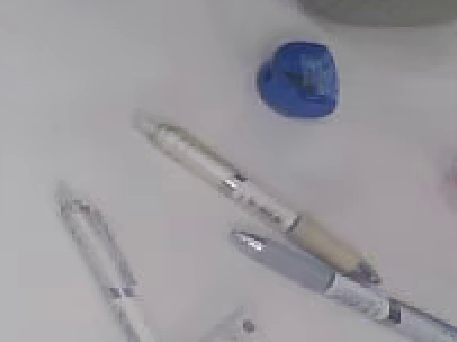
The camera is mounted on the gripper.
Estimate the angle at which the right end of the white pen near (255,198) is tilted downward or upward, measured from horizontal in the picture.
35 degrees down
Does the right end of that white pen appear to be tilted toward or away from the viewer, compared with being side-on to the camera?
Away
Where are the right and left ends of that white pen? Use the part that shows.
(378,283) and (136,115)
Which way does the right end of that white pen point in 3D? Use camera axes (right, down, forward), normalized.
[0.81, 0.57, 0.13]
